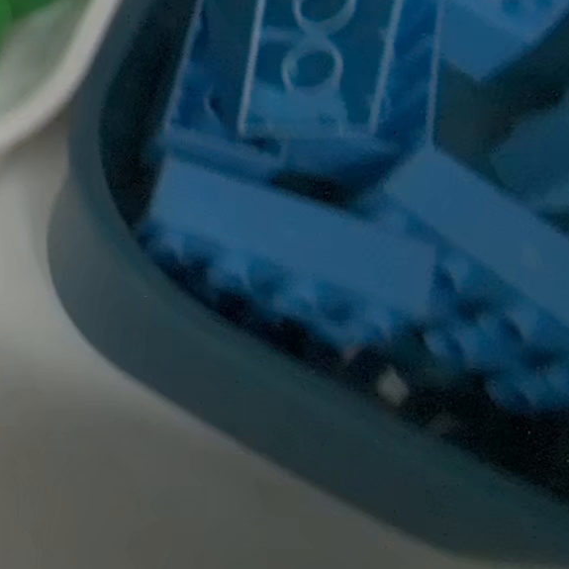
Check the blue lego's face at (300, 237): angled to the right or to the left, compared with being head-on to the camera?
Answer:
Right
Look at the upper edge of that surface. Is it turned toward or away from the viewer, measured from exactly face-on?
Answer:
Away
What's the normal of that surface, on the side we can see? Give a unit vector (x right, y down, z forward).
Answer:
[0.48, -0.30, -0.83]
